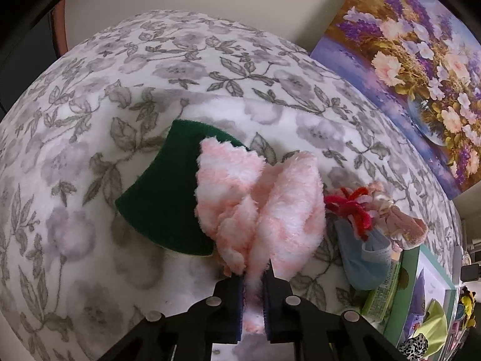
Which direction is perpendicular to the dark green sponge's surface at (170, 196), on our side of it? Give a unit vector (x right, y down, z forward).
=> x=0.24, y=-0.38, z=-0.89
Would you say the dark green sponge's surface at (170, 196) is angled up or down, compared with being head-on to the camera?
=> up
